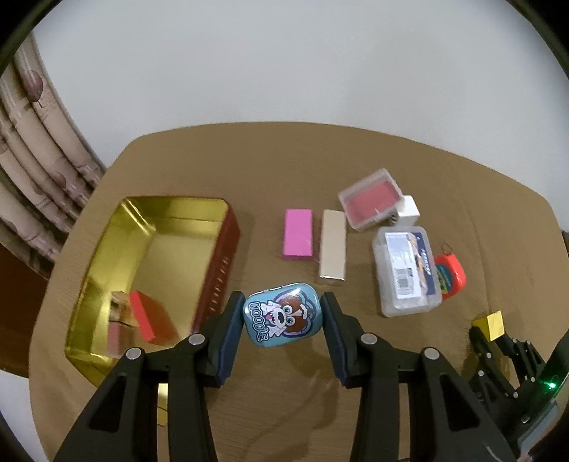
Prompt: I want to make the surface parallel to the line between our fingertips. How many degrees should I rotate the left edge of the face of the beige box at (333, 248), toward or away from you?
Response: turn it 3 degrees toward me

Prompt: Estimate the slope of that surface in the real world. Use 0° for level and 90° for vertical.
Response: 2 degrees

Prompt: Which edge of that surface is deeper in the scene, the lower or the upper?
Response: the upper edge

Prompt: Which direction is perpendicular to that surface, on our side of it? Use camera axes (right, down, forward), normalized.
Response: x=-0.03, y=-0.51, z=-0.86

